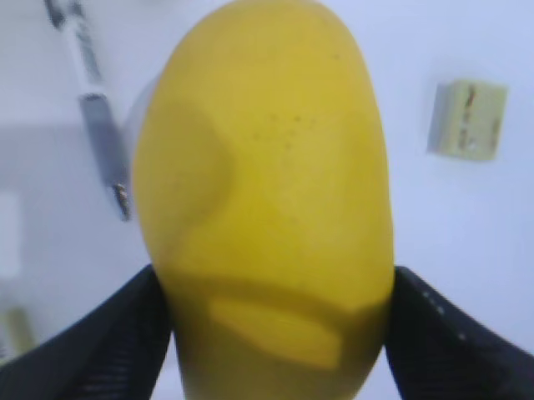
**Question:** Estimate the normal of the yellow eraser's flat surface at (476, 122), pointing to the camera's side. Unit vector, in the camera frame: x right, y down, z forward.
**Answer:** x=-0.04, y=0.09, z=-1.00

